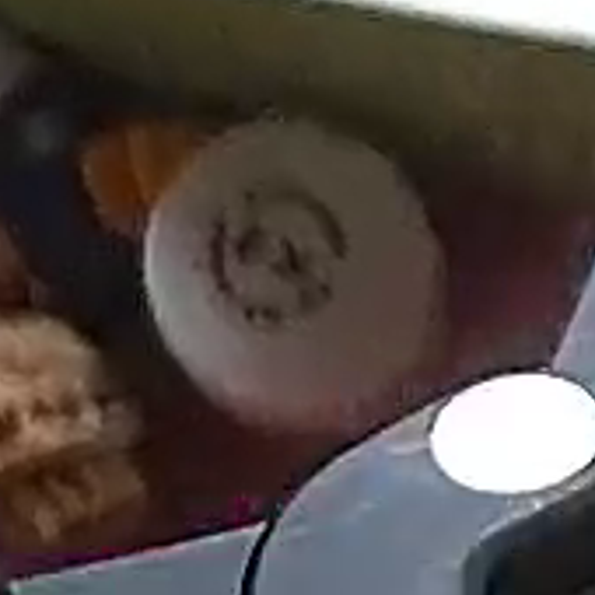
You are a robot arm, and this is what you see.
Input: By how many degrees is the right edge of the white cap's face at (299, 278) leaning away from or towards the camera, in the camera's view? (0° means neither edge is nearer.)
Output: 14° towards.
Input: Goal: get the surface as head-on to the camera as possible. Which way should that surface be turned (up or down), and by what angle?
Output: Turn it 12° down.
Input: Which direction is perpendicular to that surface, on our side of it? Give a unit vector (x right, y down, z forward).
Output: [-0.23, -0.19, -0.95]
